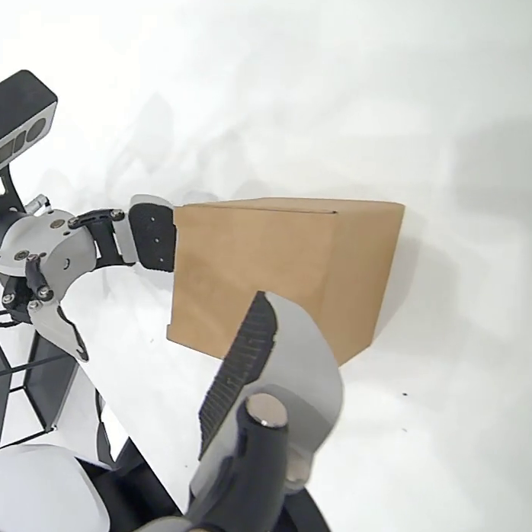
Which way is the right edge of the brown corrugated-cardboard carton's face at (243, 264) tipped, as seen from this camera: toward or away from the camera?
Toward the camera
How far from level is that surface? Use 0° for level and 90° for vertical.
6 degrees
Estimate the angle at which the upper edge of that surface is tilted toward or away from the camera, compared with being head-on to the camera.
Toward the camera by 8 degrees
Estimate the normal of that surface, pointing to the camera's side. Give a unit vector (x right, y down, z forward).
[-0.42, 0.13, -0.90]
